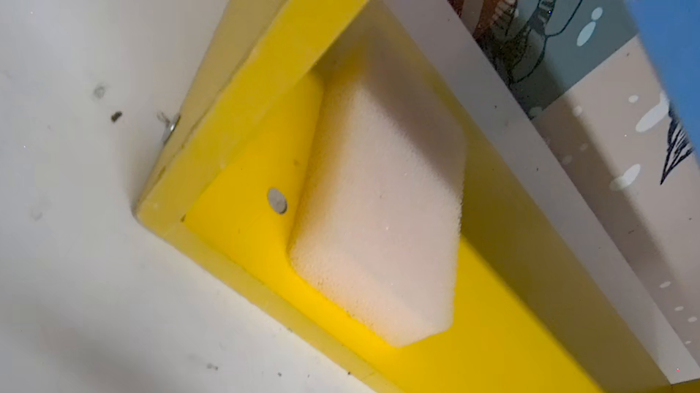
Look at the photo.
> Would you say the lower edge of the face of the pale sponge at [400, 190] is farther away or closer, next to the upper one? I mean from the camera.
Closer
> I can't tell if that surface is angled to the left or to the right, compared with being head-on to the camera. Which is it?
To the right
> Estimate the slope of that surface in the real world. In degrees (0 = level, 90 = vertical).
4°
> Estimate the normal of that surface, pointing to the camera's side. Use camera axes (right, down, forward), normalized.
x=0.66, y=-0.44, z=-0.61
